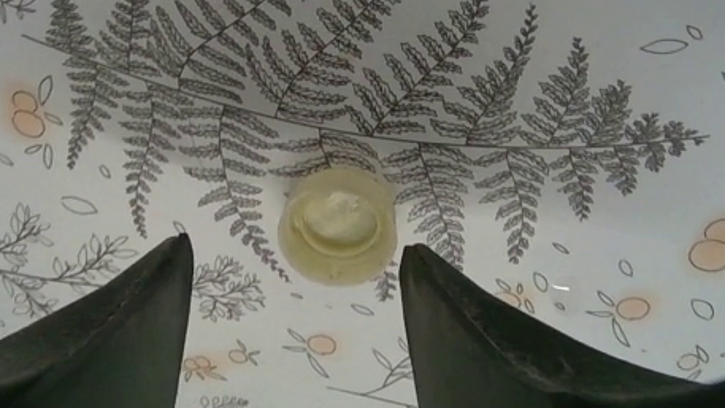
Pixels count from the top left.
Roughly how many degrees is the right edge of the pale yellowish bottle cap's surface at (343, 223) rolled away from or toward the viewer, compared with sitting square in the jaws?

Toward by 8°

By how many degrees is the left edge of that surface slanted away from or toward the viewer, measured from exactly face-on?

Away by 6°

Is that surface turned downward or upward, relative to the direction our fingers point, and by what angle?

Up by 21°

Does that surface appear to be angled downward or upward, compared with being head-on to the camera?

Down

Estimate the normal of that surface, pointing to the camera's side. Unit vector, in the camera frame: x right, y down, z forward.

x=-0.06, y=0.52, z=-0.85

